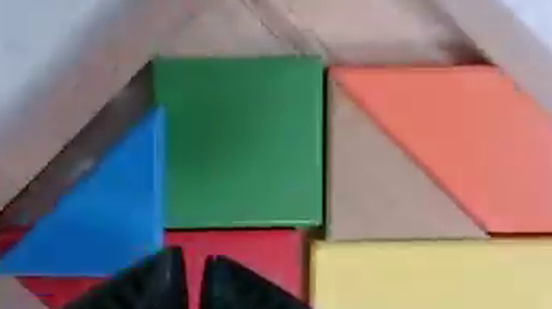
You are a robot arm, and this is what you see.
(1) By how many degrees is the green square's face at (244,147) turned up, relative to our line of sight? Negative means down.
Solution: -4
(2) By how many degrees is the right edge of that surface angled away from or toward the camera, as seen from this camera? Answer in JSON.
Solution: {"direction": "away", "degrees": 1}
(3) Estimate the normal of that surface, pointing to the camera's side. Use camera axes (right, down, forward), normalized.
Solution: (0.05, 0.08, -1.00)
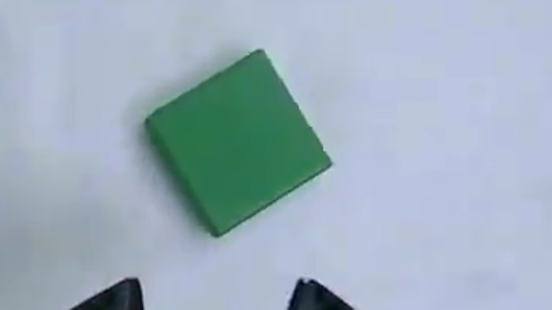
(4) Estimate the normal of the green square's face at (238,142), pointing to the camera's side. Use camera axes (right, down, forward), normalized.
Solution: (0.19, -0.10, -0.98)
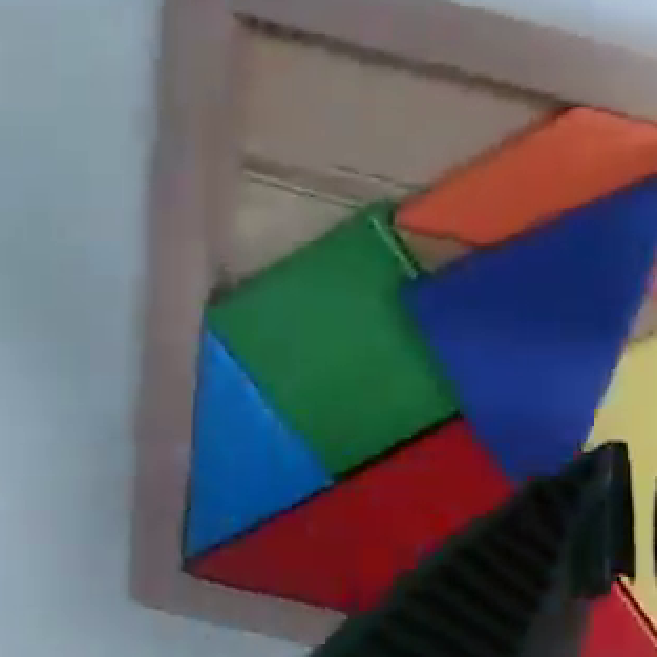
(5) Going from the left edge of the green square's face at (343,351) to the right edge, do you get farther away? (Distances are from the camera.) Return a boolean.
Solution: False
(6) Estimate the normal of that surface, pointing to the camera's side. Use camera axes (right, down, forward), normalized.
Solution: (-0.39, 0.36, -0.85)
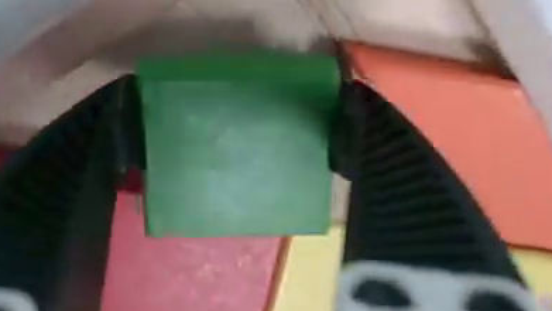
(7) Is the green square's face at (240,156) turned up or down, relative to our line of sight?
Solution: Down
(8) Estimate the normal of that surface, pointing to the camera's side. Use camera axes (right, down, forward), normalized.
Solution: (0.13, 0.46, -0.88)
